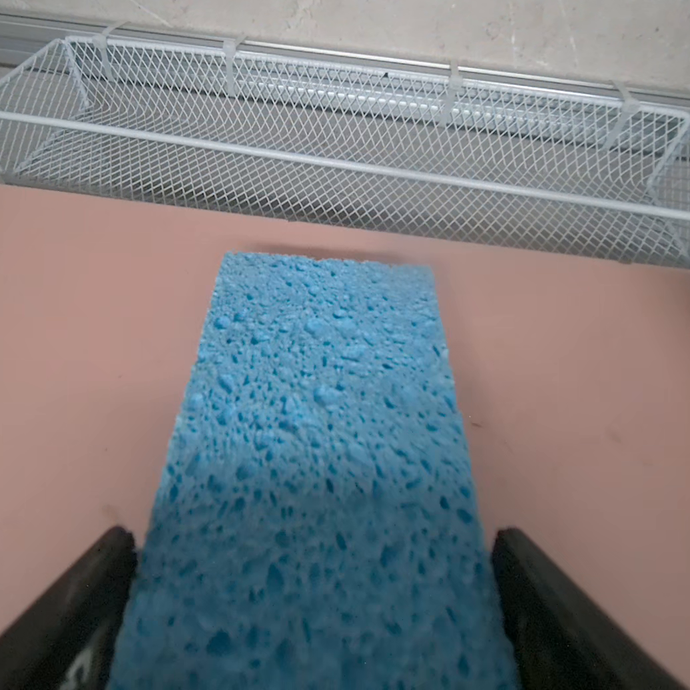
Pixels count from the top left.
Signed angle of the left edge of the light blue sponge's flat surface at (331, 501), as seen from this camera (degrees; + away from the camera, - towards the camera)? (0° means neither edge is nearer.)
-5
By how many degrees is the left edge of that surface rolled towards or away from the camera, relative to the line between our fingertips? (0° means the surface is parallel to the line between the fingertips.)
3 degrees towards the camera
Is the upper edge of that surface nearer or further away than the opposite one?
further away
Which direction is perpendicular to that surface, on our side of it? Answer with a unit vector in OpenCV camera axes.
(0.10, -0.68, -0.73)
